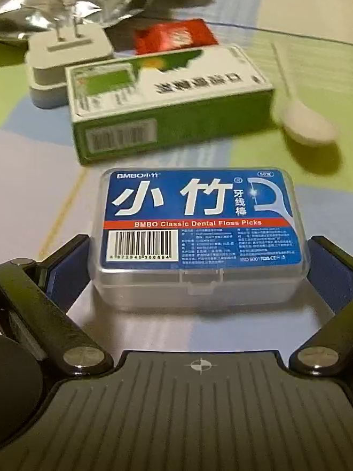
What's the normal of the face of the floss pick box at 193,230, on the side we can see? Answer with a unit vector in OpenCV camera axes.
(-0.02, -0.53, -0.85)

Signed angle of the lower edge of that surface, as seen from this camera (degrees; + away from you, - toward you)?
-33

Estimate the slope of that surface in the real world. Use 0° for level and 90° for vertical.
1°

